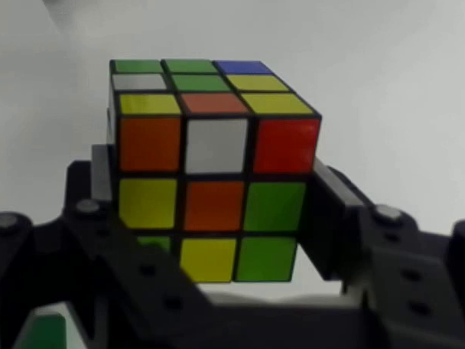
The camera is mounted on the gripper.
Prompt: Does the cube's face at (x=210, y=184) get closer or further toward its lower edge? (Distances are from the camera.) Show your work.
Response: Normal (right, down, forward): (0.28, 0.46, -0.84)
Result: further

